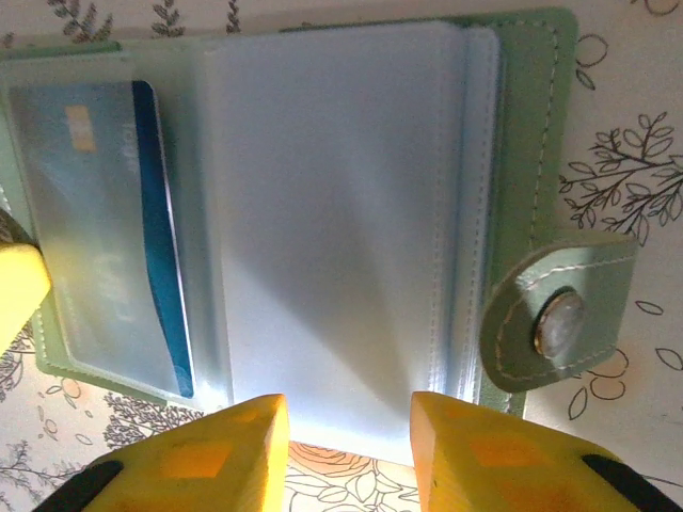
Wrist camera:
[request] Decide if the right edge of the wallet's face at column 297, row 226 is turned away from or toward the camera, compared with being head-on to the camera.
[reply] toward
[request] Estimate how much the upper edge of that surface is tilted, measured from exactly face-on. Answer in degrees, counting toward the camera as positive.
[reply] 12
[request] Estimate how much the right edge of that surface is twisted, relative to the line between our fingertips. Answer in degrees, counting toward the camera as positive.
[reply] 18
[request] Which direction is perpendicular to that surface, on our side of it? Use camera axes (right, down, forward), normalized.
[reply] [-0.31, 0.26, -0.91]
